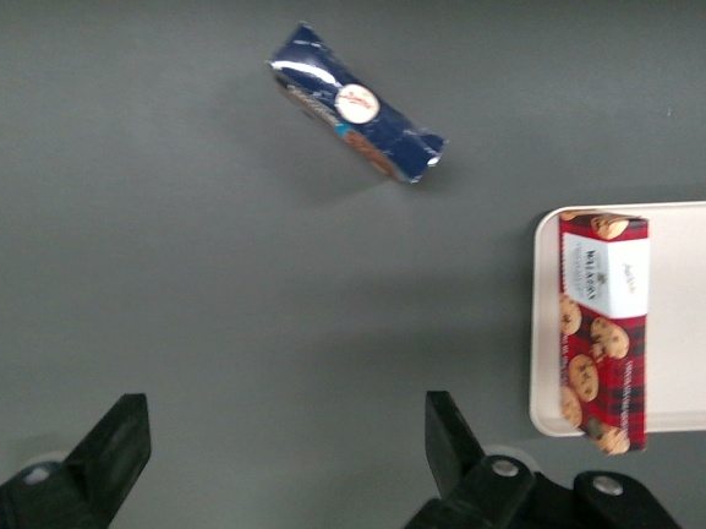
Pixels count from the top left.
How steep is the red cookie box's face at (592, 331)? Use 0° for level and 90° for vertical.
88 deg.
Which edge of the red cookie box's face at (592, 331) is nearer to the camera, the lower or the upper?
The upper edge.
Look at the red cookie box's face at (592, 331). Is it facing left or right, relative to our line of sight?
Left.
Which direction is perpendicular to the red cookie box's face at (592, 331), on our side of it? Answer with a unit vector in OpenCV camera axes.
[-1.00, 0.07, -0.04]
